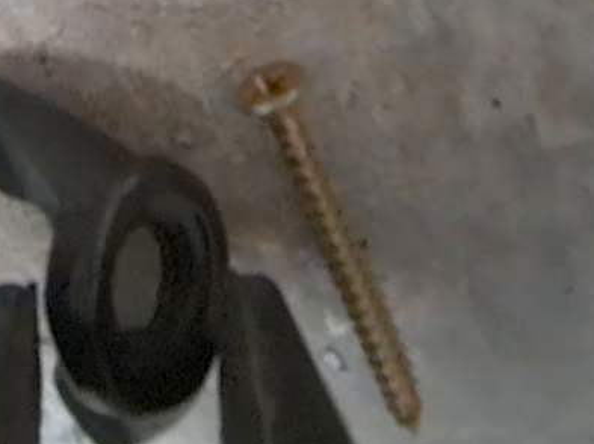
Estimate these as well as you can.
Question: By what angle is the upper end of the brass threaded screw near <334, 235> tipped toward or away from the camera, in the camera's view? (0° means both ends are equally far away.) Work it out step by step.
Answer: Ends: upper <261, 67>; lower <418, 427>
Axis, lower to upper (right, down, forward): x=-0.37, y=-0.76, z=-0.53
Result: Toward by 34°.

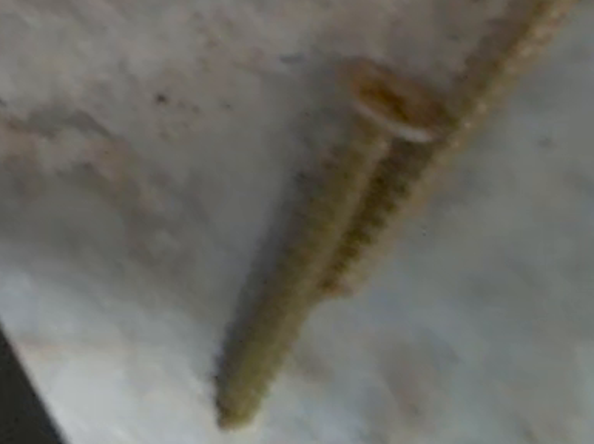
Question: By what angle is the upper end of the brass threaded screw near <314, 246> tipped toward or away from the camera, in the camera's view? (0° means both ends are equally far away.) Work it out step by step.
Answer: Ends: upper <406, 75>; lower <218, 423>
Axis, lower to upper (right, down, forward): x=0.40, y=-0.65, z=-0.65
Result: Toward by 42°.

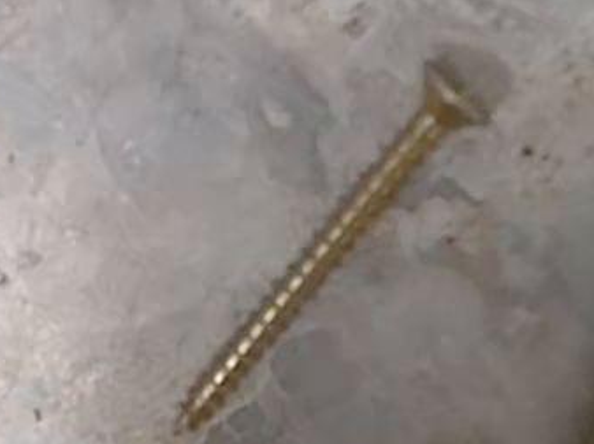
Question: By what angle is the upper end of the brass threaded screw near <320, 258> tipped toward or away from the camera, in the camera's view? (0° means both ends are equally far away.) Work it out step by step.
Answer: Ends: upper <462, 85>; lower <180, 429>
Axis, lower to upper (right, down, forward): x=0.62, y=-0.72, z=-0.31
Result: Toward by 19°.

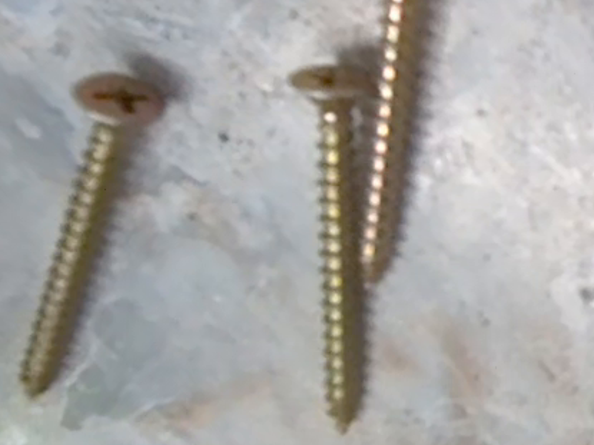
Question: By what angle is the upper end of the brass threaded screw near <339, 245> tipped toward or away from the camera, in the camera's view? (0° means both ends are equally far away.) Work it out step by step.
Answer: Ends: upper <333, 63>; lower <345, 431>
Axis, lower to upper (right, down, forward): x=-0.06, y=-0.90, z=-0.43
Result: Toward by 28°.

